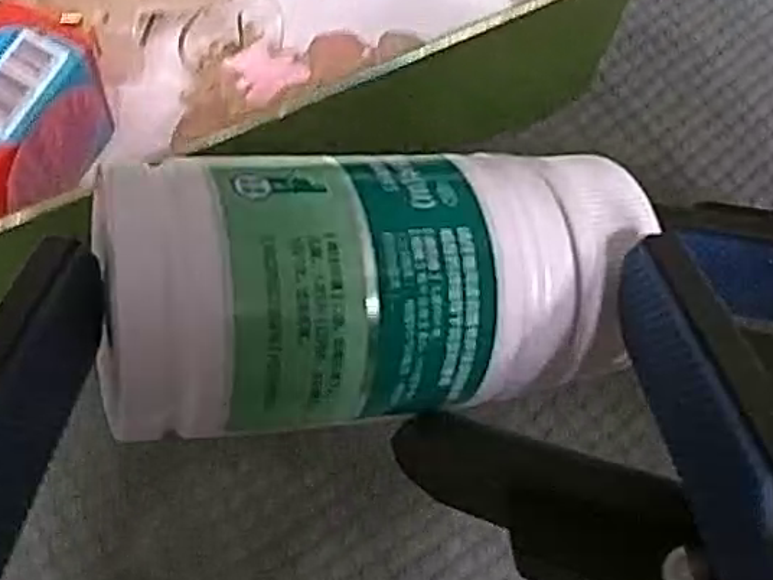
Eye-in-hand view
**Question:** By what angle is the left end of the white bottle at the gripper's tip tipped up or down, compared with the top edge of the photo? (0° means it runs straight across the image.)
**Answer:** Down by 6°

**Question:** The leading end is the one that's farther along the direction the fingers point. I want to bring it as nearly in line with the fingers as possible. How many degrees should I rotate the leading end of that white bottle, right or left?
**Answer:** Turn it left by 70°

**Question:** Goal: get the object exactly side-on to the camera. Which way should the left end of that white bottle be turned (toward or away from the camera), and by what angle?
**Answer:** Turn it away from the camera by 24°

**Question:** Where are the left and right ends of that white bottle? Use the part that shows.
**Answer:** (90, 311) and (665, 249)

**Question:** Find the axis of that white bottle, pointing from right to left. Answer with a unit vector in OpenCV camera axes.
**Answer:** x=-0.92, y=0.10, z=-0.37

